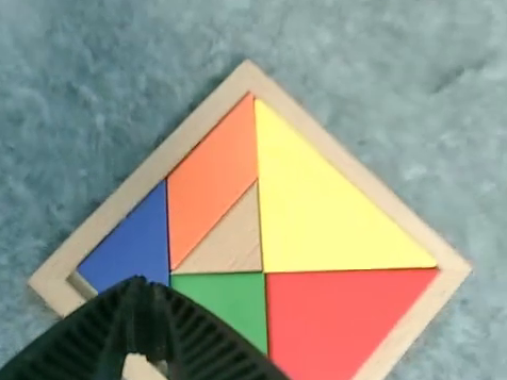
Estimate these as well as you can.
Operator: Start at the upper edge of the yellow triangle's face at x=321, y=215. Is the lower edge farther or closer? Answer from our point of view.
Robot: closer
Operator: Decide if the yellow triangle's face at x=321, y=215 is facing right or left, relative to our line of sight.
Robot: right
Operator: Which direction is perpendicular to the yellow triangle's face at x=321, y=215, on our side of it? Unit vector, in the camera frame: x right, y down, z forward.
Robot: [0.24, -0.20, -0.95]
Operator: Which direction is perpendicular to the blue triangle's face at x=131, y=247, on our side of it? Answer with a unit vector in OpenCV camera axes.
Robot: [0.17, -0.19, -0.97]
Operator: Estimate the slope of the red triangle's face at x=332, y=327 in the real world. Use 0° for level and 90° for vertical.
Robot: 1°
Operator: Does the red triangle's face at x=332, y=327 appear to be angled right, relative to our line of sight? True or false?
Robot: true
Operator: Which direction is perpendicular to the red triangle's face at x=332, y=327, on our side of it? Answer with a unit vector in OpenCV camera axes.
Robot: [0.24, -0.16, -0.96]
